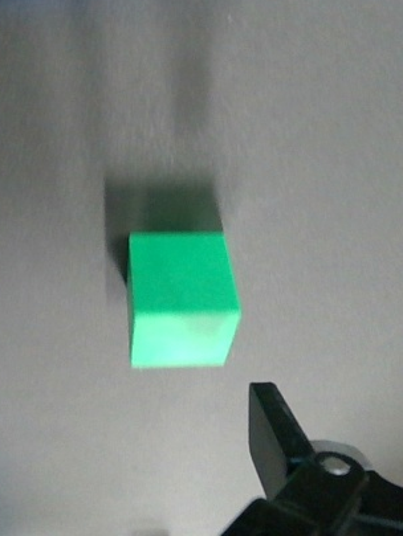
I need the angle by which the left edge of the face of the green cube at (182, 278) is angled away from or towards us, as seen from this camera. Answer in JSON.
{"direction": "towards", "degrees": 6}

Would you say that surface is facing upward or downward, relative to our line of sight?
Up.

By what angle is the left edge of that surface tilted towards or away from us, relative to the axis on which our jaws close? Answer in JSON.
{"direction": "towards", "degrees": 1}

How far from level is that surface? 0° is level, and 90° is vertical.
87 deg.

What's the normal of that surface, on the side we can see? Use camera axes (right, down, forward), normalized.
(0.11, -0.59, -0.80)

